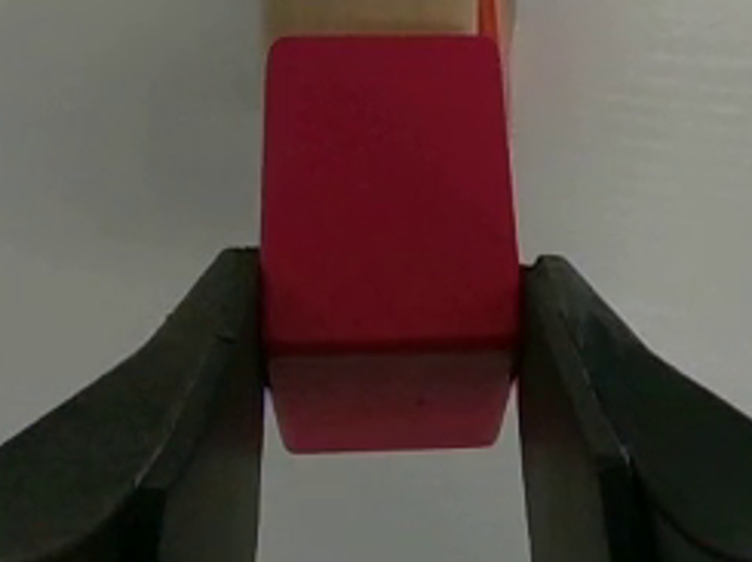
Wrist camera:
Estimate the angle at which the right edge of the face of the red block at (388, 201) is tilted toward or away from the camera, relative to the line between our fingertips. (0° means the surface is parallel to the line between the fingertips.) 0°
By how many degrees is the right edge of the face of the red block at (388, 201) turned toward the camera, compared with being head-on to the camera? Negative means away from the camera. 1
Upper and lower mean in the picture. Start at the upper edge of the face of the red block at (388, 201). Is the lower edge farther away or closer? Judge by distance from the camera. closer
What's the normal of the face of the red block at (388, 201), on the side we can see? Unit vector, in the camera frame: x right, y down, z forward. [-0.03, -0.35, -0.93]
